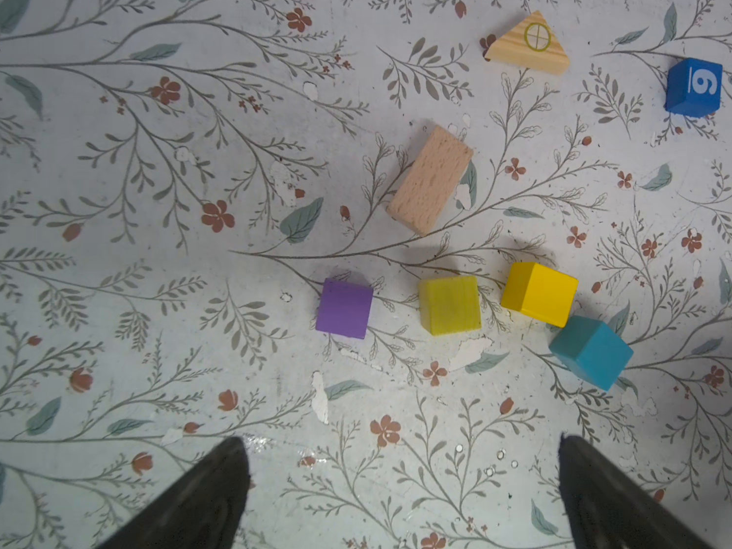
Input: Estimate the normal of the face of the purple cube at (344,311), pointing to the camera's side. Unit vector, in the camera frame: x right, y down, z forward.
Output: [0.00, 0.04, -1.00]
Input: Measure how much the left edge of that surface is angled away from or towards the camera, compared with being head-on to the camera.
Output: 4° away from the camera
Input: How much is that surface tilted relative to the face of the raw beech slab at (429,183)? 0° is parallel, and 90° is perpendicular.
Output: 2°
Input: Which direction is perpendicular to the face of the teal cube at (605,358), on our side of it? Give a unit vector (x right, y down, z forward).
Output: [-0.02, 0.02, -1.00]
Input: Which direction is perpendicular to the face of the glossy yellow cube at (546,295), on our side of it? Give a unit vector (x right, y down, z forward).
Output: [-0.03, 0.03, -1.00]
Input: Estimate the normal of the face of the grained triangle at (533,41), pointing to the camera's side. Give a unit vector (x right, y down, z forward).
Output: [0.00, 0.03, -1.00]
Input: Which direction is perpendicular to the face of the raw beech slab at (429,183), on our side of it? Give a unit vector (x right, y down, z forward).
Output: [0.02, 0.02, -1.00]
